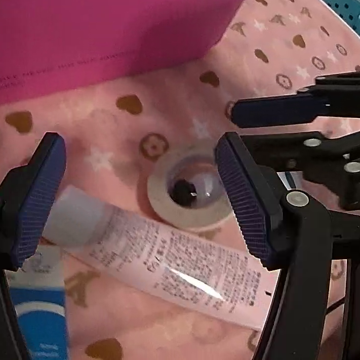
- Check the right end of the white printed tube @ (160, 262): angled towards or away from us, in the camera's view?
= away
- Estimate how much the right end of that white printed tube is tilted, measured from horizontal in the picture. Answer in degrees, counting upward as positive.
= -21
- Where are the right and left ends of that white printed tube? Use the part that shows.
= (276, 296) and (50, 209)
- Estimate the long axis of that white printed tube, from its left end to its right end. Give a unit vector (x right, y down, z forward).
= [0.85, 0.43, 0.29]
